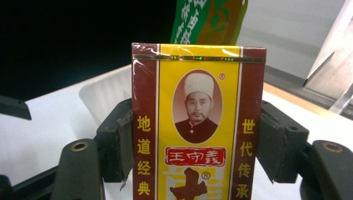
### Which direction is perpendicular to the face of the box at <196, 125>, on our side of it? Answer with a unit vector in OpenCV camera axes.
[0.00, 0.15, -0.99]

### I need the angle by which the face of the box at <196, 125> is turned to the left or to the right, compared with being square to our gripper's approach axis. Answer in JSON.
{"direction": "none", "degrees": 0}

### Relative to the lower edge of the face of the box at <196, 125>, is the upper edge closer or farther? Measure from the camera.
closer

